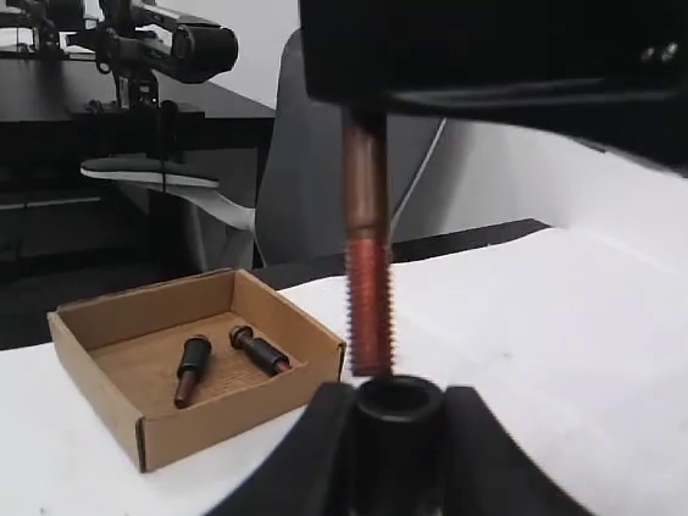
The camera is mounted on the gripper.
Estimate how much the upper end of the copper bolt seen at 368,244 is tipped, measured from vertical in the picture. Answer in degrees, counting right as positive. -1
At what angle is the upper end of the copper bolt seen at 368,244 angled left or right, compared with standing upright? 7 degrees left
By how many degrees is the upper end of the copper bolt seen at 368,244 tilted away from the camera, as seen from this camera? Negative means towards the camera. -4
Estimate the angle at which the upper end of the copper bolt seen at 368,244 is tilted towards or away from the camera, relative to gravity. 18 degrees away
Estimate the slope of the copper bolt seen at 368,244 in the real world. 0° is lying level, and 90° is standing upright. 71 degrees
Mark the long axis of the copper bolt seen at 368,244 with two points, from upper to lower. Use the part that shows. 364,110 and 371,375
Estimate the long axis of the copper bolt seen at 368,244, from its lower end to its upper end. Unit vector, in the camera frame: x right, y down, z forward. [-0.03, -1.00, -0.08]
